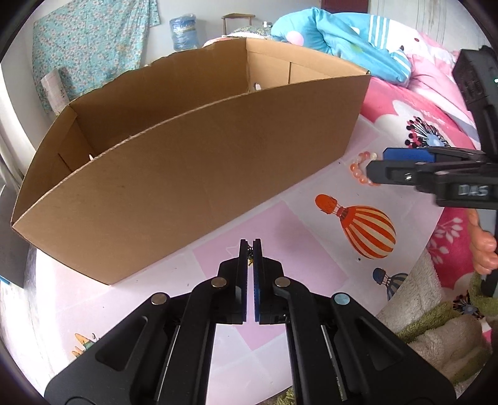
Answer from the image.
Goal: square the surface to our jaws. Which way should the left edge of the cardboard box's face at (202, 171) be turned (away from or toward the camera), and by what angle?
Turn it away from the camera by 33°
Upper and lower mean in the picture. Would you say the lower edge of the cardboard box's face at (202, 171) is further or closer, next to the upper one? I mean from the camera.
Further
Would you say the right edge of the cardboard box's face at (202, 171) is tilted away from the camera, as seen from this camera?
Yep
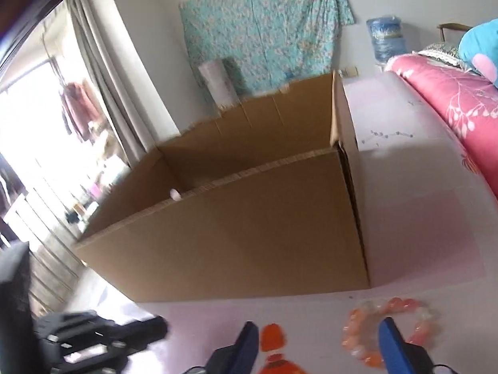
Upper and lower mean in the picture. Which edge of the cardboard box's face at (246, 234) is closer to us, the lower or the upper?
Upper
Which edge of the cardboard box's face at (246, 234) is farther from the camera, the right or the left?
Left
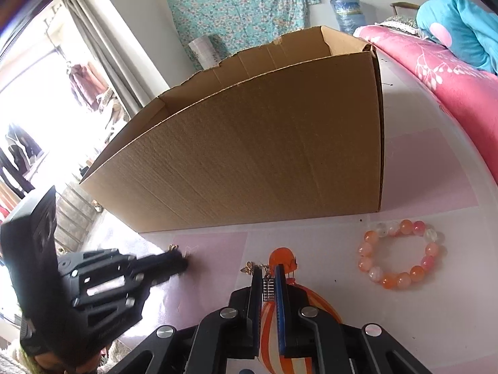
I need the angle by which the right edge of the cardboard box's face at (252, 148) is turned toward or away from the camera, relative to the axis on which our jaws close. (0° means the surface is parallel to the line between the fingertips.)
Toward by 8°
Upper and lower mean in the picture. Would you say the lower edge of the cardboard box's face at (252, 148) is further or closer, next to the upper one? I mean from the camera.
Further
